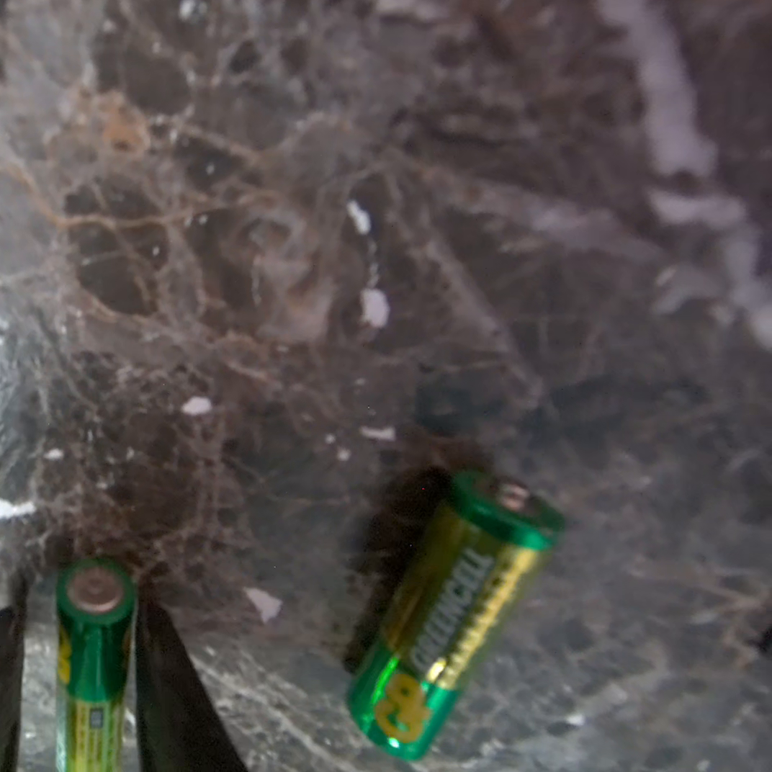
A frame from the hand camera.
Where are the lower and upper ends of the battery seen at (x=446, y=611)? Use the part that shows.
(x=373, y=742) and (x=518, y=482)
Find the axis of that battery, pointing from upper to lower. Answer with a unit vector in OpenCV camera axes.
(-0.34, 0.90, 0.28)
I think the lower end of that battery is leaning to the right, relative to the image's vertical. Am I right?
nope
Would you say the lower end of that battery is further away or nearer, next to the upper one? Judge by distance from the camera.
further away
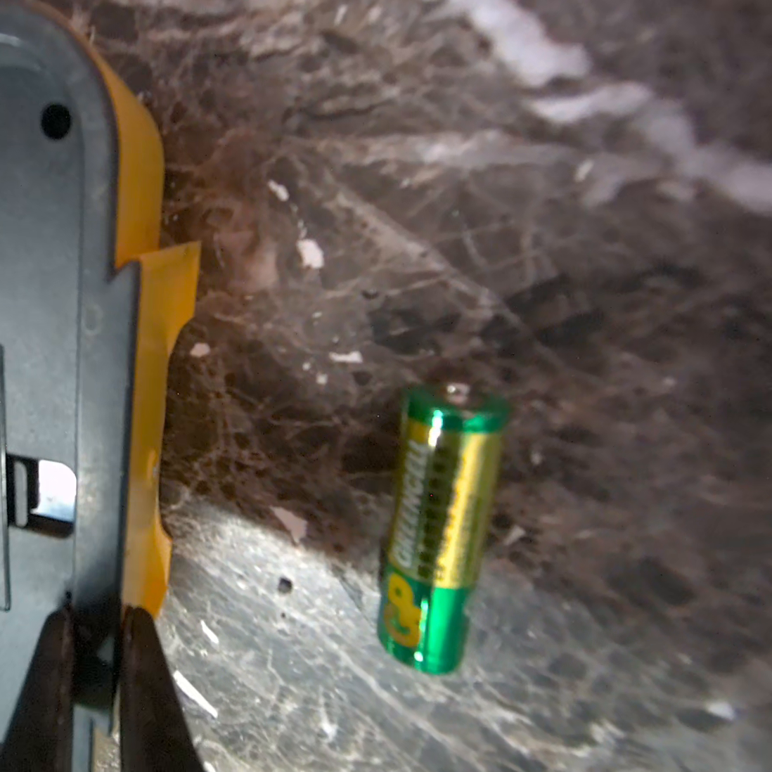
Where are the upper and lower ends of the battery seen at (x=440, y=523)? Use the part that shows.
(x=463, y=387) and (x=414, y=669)
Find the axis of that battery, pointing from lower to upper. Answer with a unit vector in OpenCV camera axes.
(0.12, -0.95, -0.29)
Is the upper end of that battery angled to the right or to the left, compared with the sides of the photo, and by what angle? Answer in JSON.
{"direction": "right", "degrees": 10}
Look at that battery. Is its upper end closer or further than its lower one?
closer
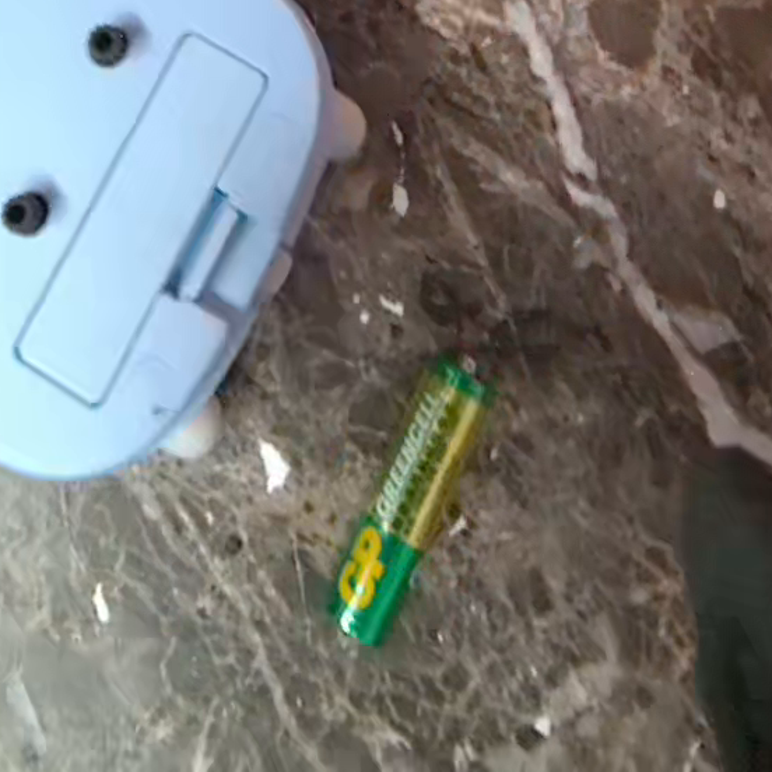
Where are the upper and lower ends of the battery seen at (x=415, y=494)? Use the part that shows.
(x=473, y=363) and (x=350, y=637)
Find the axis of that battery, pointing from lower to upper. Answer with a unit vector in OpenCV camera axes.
(0.49, -0.87, -0.08)
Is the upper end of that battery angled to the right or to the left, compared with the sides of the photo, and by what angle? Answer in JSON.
{"direction": "right", "degrees": 24}
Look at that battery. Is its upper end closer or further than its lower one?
closer
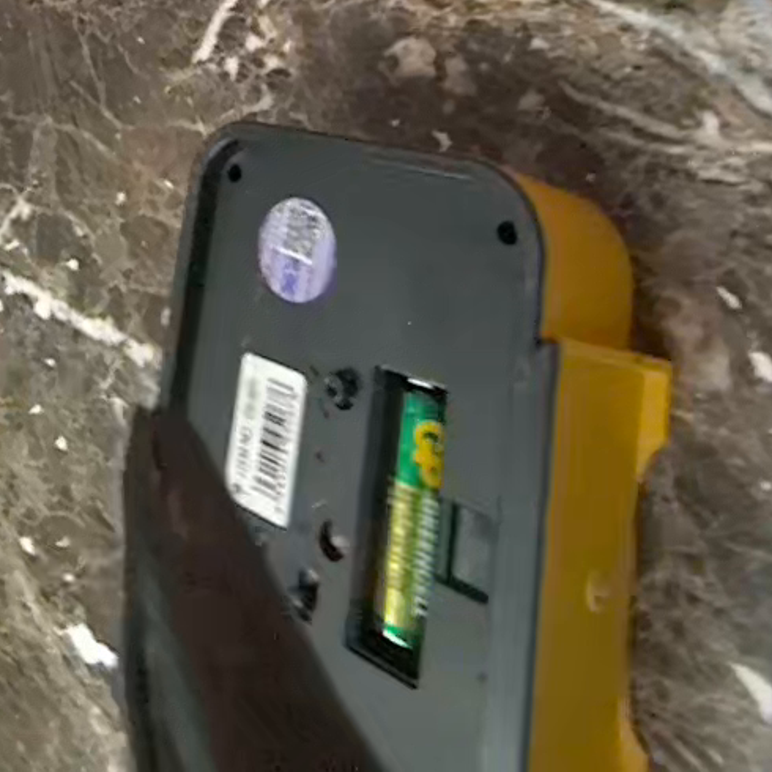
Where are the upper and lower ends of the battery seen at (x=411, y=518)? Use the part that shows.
(x=423, y=383) and (x=398, y=666)
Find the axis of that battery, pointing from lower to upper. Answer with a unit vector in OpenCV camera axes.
(0.18, -0.98, -0.08)
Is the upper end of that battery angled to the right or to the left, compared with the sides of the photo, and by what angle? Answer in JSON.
{"direction": "right", "degrees": 5}
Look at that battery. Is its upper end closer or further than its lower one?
closer
